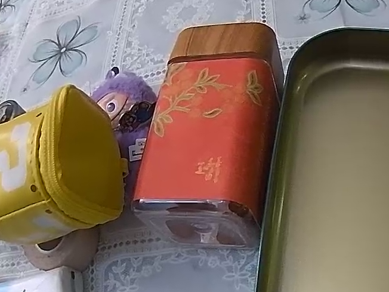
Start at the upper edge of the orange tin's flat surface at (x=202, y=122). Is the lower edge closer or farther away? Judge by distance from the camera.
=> closer
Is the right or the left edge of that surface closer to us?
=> right
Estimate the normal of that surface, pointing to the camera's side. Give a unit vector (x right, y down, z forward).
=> x=-0.32, y=-0.49, z=-0.81
